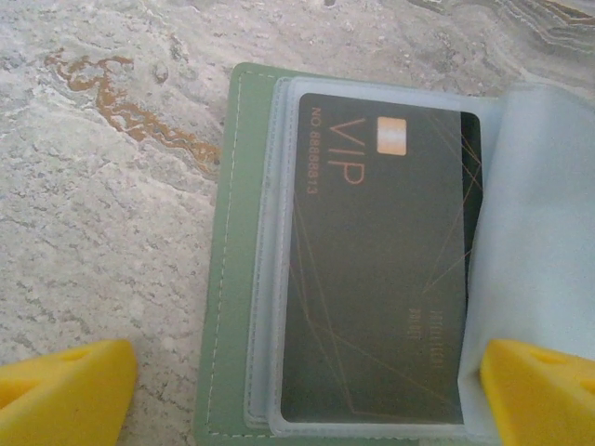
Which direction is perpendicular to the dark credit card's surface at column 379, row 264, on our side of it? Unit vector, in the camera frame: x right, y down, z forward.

(0.05, -0.20, -0.98)

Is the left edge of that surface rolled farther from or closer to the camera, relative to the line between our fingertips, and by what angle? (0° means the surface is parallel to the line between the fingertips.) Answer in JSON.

{"direction": "closer", "degrees": 4}

